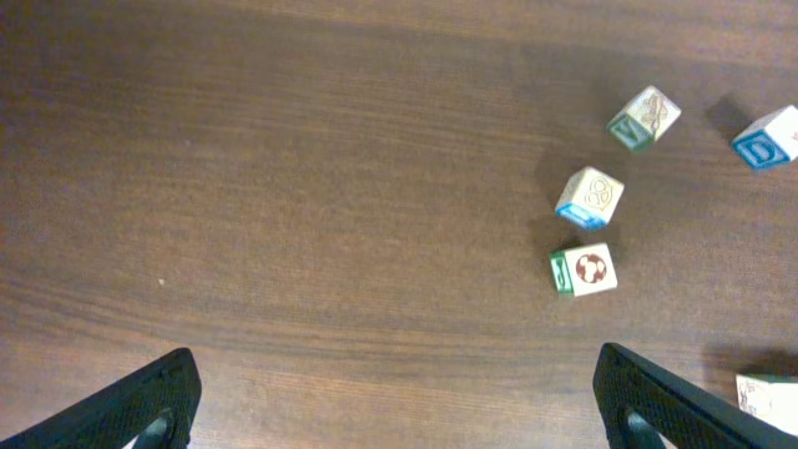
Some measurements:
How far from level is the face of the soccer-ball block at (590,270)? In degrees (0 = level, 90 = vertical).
1°.

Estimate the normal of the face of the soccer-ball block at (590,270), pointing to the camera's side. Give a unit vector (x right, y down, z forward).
x=0.00, y=-0.16, z=-0.99

